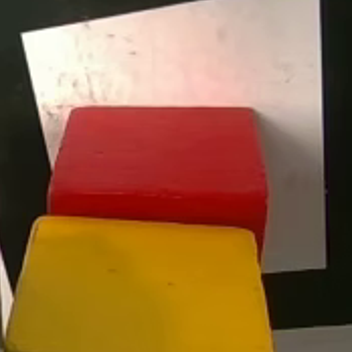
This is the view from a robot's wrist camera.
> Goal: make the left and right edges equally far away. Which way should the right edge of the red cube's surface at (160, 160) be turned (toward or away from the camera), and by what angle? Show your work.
Normal (right, down, forward): x=0.04, y=-0.87, z=-0.48
Result: Turn it toward the camera by 4 deg.
